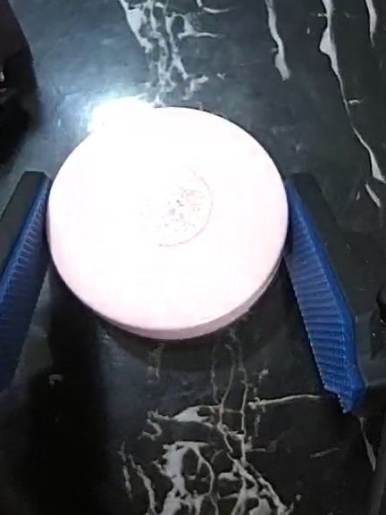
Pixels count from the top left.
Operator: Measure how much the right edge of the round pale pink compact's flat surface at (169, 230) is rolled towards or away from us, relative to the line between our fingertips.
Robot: towards by 5°
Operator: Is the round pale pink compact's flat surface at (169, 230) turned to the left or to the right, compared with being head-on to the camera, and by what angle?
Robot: left by 5°
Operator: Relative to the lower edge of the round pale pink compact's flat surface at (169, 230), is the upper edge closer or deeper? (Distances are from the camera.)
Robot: deeper
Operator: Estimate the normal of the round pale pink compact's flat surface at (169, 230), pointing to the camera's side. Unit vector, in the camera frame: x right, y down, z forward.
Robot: (-0.05, -0.25, -0.97)
